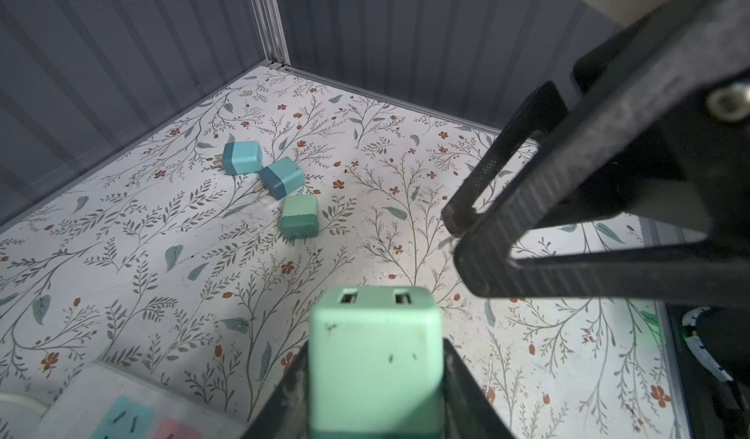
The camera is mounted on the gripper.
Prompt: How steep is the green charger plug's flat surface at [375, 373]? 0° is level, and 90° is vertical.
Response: 33°.

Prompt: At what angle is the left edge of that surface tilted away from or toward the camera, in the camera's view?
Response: 1° away from the camera.

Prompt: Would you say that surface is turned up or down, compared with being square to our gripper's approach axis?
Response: Up.

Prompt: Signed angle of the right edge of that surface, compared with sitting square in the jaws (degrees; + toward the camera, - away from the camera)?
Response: 1

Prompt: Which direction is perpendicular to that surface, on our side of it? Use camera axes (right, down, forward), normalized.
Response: (-0.02, -0.05, -1.00)

